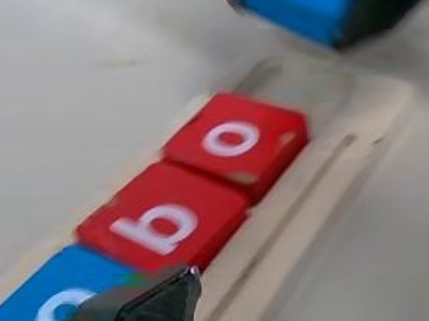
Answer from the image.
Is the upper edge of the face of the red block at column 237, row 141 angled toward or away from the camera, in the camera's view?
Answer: Away.
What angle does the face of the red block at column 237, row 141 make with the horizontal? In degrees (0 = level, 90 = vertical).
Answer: 2°.
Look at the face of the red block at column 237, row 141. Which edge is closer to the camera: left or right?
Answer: Right.
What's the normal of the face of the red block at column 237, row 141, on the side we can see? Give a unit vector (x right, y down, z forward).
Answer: (-0.15, -0.74, -0.66)
